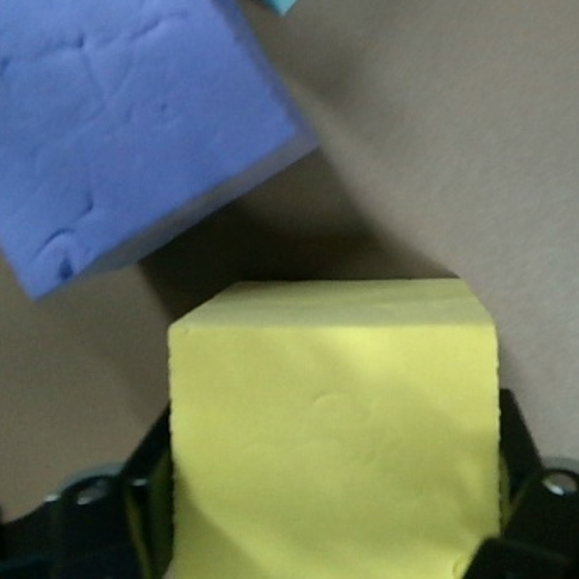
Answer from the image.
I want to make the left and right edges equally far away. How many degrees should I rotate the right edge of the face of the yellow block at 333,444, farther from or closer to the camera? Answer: turn it 5° farther from the camera
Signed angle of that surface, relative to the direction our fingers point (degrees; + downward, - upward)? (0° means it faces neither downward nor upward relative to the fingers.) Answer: -7
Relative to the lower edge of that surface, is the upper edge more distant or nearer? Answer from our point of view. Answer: nearer
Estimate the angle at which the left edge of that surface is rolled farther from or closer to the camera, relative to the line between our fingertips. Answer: 1° farther
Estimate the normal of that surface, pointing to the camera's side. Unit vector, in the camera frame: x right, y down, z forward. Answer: (-0.16, 0.16, -0.97)
